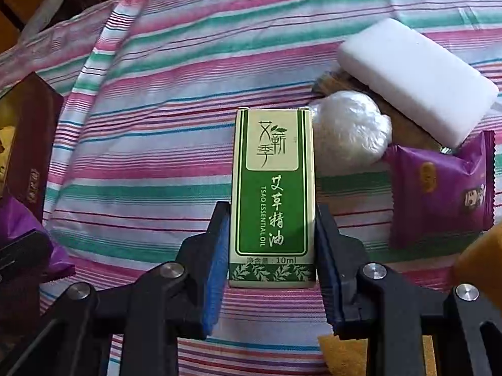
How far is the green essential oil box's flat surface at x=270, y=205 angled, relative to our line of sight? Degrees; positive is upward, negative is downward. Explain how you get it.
Normal (right, down, forward): x=-0.09, y=-0.21, z=-0.97
Result: 9

